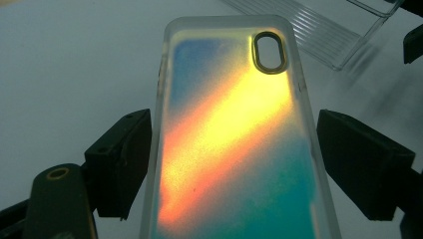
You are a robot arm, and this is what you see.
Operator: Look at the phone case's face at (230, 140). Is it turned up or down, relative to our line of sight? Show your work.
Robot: Normal (right, down, forward): (-0.01, -0.44, -0.90)
Result: up
